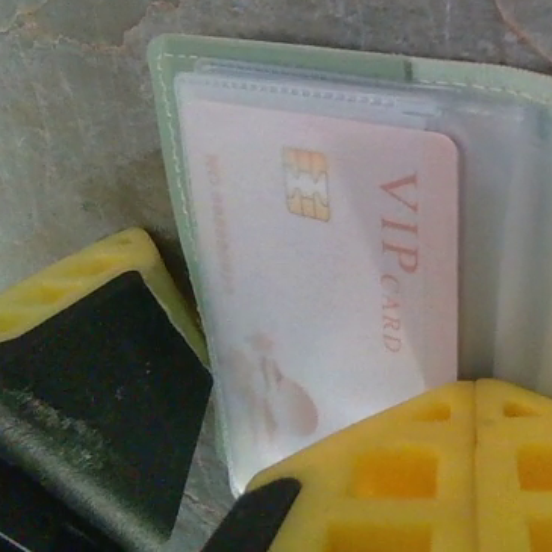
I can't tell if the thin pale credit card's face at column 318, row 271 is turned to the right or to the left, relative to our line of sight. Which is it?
Left
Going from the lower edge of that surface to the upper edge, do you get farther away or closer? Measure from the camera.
Closer
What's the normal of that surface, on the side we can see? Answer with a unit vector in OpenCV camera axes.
(-0.72, 0.38, -0.58)
